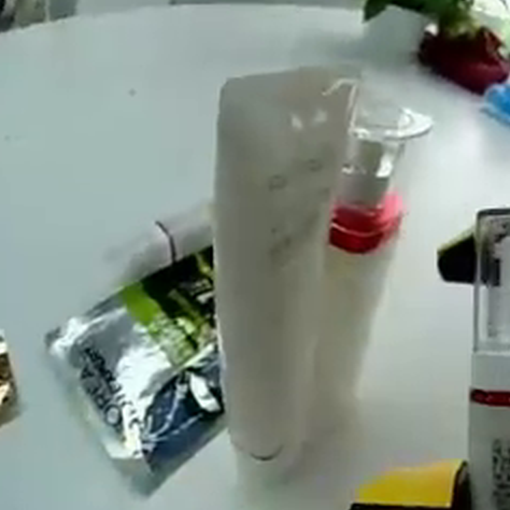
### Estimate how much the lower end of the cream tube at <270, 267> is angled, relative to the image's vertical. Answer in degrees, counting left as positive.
3

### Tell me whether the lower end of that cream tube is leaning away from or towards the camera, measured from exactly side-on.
away

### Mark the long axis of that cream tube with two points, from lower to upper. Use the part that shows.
<275, 472> and <298, 64>

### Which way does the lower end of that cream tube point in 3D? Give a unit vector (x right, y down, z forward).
x=-0.03, y=0.82, z=0.58

